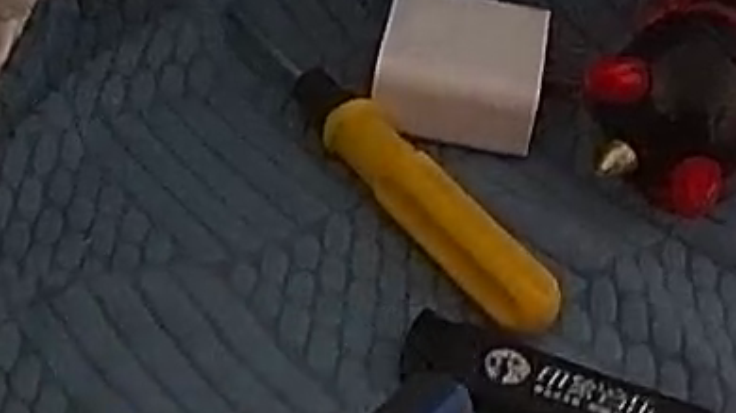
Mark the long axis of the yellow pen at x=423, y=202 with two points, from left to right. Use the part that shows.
x=299, y=76 and x=550, y=327
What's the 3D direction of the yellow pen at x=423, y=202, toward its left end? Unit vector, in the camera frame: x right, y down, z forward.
x=-0.58, y=-0.60, z=0.56
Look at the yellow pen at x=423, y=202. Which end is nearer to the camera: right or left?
right
